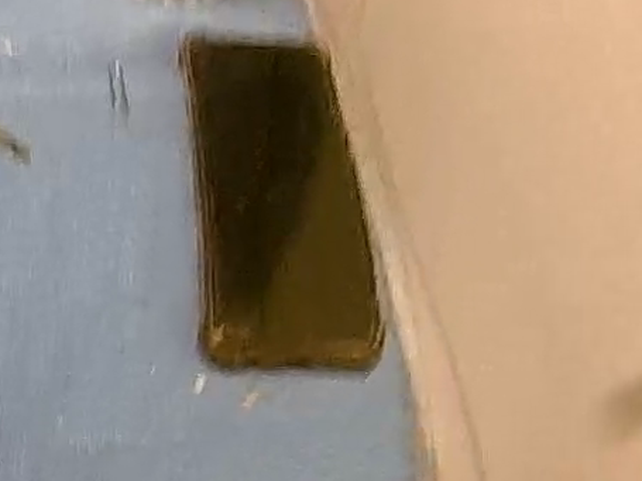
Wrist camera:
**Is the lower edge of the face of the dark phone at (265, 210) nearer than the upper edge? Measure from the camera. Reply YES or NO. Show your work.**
Normal (right, down, forward): (0.33, -0.55, -0.77)
Result: YES

